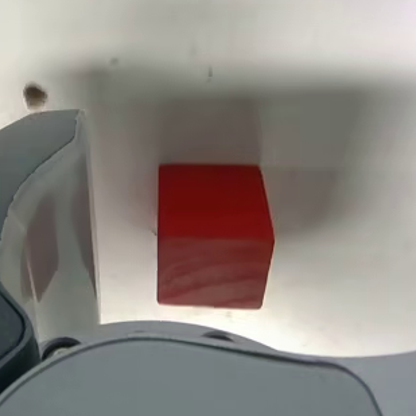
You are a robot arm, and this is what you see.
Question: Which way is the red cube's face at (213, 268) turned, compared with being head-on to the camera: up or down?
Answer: down

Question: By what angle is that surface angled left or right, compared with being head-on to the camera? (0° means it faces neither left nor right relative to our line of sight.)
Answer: right by 1°

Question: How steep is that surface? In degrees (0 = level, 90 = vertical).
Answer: 3°

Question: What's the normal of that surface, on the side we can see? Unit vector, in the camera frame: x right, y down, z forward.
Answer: [0.02, 0.65, -0.76]

